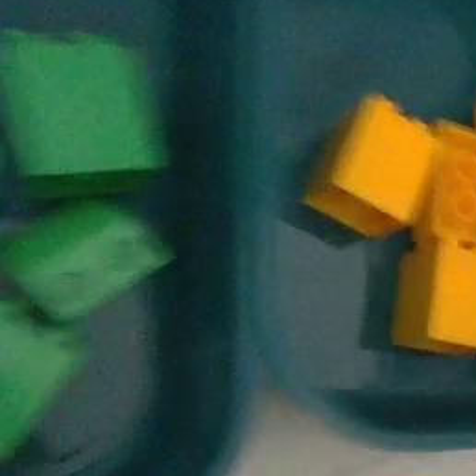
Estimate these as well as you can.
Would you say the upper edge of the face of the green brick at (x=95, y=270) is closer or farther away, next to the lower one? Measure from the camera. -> Closer.
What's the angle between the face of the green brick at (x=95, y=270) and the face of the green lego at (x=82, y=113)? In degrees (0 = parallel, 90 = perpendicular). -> 31 degrees.
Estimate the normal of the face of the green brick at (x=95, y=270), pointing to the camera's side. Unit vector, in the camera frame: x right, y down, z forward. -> (-0.01, 0.28, -0.96)
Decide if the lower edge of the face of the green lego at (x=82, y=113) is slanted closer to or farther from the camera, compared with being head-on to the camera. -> Closer.
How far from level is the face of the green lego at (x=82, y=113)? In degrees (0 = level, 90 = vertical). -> 0 degrees.
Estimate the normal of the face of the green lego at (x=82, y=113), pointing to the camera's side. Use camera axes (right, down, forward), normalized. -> (0.27, -0.18, -0.95)
